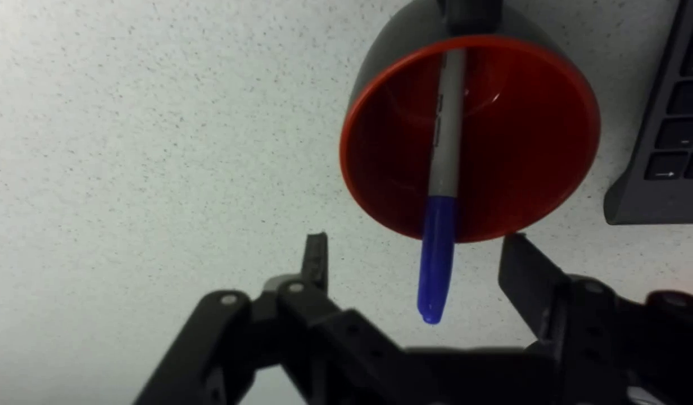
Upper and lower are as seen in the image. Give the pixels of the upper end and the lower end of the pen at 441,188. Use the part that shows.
452,48 and 431,323
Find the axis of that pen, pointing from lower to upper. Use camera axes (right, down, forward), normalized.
(0.12, -0.97, 0.19)
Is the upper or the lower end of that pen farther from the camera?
upper
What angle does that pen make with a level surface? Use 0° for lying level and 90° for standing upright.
54 degrees
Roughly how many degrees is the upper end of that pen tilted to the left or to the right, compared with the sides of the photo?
right by 4 degrees
